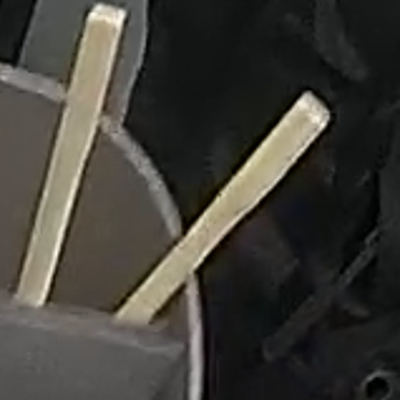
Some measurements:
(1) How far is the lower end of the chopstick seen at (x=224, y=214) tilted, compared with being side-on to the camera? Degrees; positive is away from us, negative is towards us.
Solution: 21
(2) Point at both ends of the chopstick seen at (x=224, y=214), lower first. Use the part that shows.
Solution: (x=125, y=324) and (x=320, y=103)
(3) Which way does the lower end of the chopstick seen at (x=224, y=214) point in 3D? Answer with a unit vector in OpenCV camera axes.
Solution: (-0.62, 0.70, 0.35)
